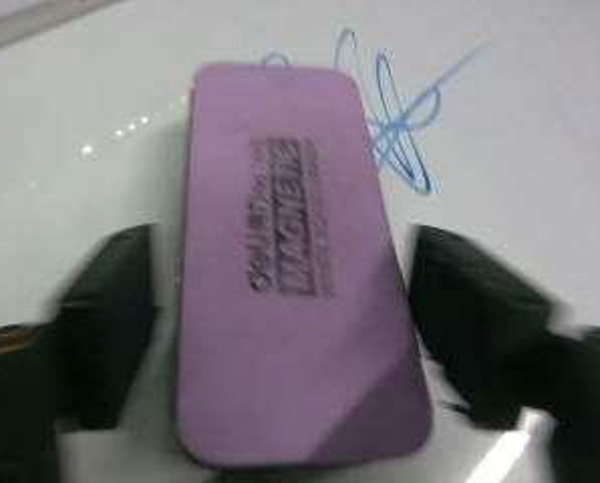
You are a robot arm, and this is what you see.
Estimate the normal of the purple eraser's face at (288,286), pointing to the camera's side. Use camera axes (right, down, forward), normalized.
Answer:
(0.19, -0.48, -0.86)
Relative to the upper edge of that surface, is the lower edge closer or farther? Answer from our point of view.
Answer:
Closer.
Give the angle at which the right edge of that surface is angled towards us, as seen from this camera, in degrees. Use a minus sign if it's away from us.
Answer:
-11
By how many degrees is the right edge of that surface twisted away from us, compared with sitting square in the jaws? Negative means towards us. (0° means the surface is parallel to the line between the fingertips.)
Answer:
4
